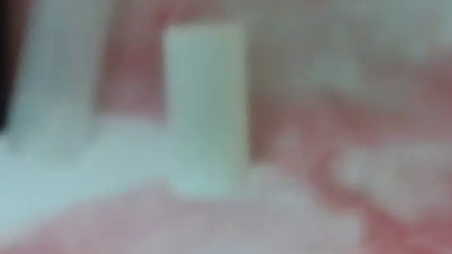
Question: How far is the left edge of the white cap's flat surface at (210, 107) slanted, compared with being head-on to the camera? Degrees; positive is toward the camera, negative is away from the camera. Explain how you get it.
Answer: Normal (right, down, forward): (-0.03, 0.12, -0.99)
Result: -3

